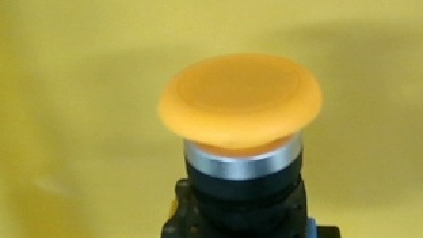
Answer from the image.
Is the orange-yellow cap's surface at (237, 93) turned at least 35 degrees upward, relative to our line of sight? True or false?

True

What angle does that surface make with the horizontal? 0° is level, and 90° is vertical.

81 degrees

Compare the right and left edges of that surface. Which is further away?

The left edge

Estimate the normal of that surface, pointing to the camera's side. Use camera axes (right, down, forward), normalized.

(-0.14, -0.80, -0.58)

